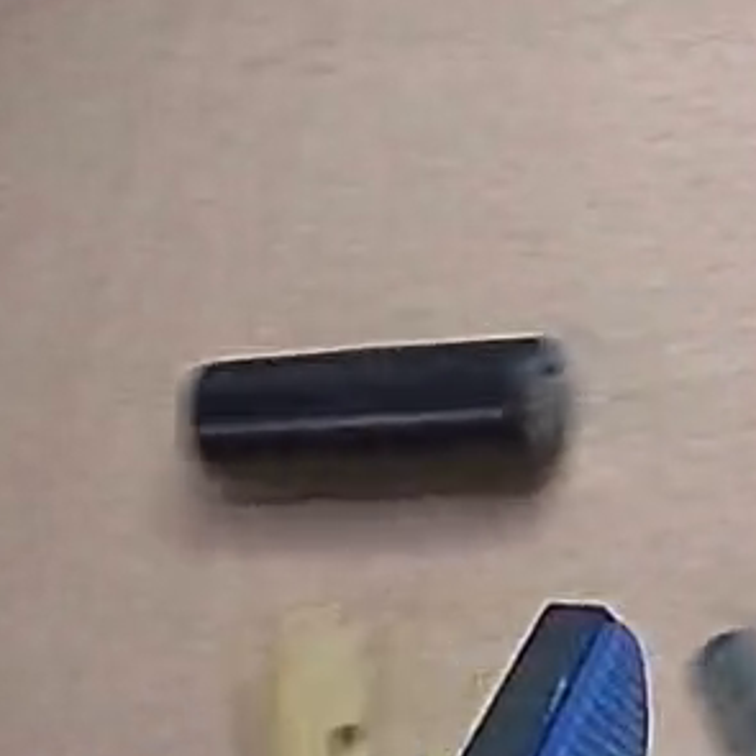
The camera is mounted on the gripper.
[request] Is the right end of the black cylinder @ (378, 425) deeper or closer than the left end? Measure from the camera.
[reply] closer
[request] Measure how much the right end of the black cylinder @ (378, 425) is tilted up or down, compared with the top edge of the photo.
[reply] up by 3°
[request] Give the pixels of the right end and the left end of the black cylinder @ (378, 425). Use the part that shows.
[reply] (574, 413) and (183, 435)
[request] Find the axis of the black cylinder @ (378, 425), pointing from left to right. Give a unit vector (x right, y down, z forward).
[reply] [0.87, -0.06, -0.48]
